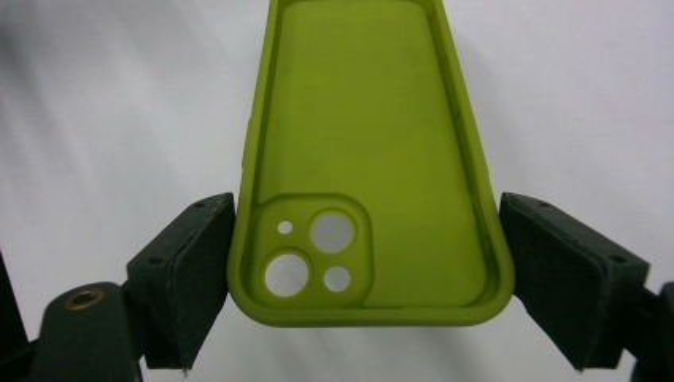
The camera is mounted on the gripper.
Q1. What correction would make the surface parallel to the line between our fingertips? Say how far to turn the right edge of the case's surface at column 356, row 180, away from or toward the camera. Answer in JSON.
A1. {"turn": "toward", "degrees": 1}

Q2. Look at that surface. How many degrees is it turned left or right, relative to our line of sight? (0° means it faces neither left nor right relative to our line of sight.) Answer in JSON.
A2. {"direction": "right", "degrees": 5}

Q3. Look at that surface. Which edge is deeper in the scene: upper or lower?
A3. The upper edge

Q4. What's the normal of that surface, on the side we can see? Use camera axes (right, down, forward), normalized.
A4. [0.03, -0.46, -0.89]

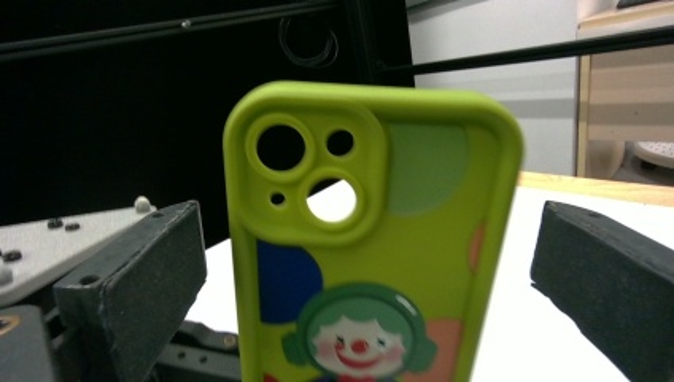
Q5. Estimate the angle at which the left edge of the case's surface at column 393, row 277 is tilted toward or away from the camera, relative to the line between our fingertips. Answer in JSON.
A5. {"direction": "away", "degrees": 3}

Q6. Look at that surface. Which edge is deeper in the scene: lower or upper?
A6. The lower edge

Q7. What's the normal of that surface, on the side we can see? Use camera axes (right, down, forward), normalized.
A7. [-0.05, 0.36, -0.93]

